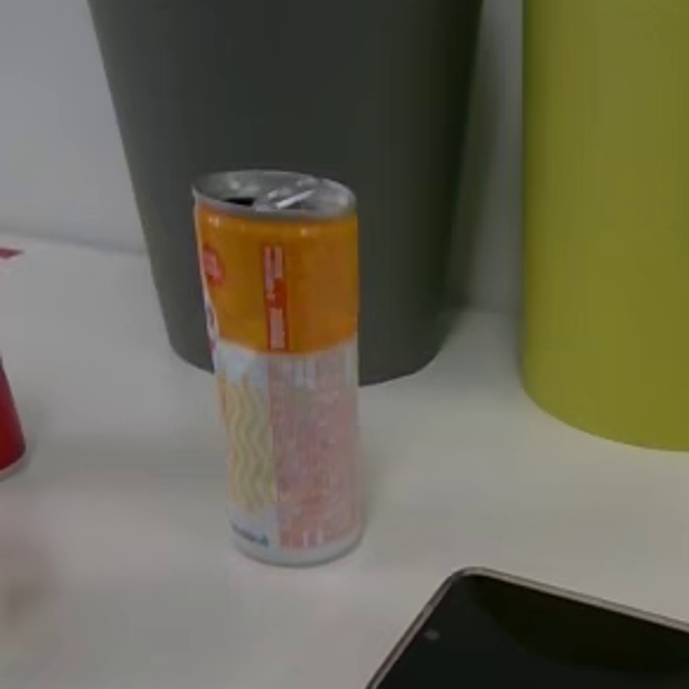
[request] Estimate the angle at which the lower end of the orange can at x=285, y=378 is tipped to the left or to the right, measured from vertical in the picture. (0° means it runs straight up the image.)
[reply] To the right by 3 degrees
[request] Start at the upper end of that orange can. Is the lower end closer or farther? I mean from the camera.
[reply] Farther
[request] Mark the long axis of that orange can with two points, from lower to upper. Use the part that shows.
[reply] x=297, y=564 and x=273, y=171
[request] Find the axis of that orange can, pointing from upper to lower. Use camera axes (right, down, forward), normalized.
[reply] (-0.01, 0.93, 0.36)
